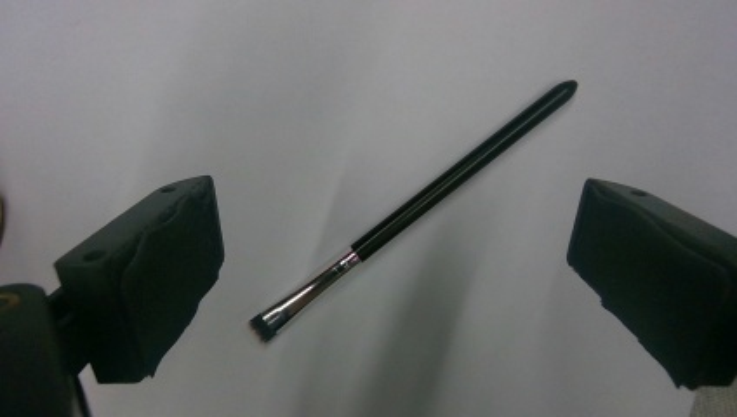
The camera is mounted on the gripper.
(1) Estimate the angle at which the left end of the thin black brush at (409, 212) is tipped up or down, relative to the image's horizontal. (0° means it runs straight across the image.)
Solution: Down by 38°
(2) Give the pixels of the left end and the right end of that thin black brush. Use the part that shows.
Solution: (256, 333) and (575, 81)
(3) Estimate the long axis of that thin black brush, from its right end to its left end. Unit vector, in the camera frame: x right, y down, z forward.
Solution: x=-0.79, y=0.62, z=-0.02
